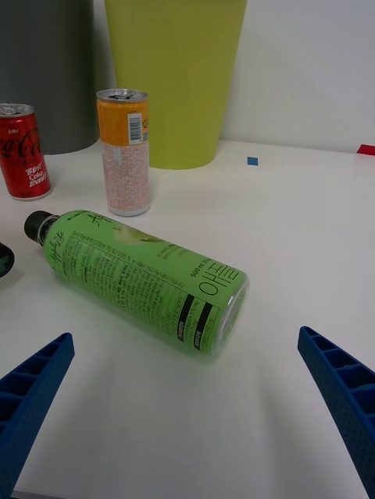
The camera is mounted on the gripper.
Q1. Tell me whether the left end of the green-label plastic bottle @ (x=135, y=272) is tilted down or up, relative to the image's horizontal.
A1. Up

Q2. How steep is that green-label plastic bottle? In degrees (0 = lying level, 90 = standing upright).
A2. 1°

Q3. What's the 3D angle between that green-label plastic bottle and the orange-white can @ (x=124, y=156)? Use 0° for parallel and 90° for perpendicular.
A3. 90°

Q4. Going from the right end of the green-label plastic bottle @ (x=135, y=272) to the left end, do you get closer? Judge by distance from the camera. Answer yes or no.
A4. No

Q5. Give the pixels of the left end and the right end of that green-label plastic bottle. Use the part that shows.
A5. (x=27, y=219) and (x=235, y=320)

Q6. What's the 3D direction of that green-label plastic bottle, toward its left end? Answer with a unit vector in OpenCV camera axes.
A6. [-0.86, -0.36, 0.36]

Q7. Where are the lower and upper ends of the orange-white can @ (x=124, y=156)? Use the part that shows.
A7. (x=127, y=216) and (x=121, y=89)

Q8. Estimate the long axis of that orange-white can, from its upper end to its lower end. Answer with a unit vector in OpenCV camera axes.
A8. [-0.07, 0.78, 0.63]

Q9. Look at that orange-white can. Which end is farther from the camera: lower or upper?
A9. The lower end

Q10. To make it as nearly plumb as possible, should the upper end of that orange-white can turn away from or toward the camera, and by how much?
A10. Turn it 1° away from the camera

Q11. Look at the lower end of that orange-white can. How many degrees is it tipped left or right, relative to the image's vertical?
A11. 3° right

